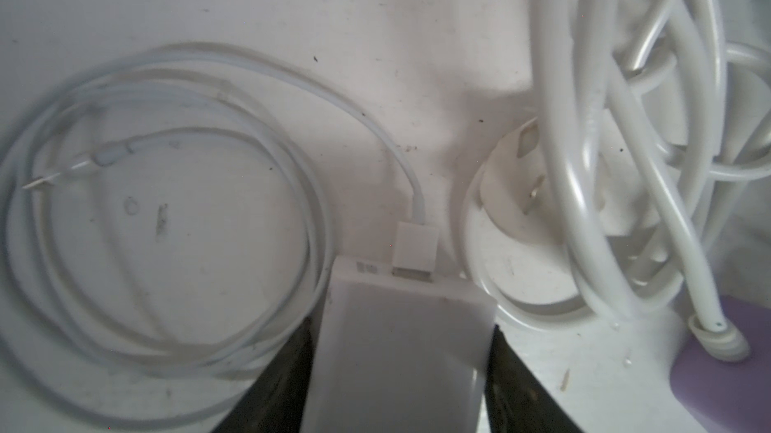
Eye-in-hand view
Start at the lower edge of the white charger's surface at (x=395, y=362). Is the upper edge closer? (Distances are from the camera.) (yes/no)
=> yes
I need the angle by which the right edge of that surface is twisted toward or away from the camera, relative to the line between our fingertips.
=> 5 degrees away from the camera
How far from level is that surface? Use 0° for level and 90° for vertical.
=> 3 degrees
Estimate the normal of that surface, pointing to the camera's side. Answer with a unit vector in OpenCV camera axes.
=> x=0.08, y=0.11, z=-0.99
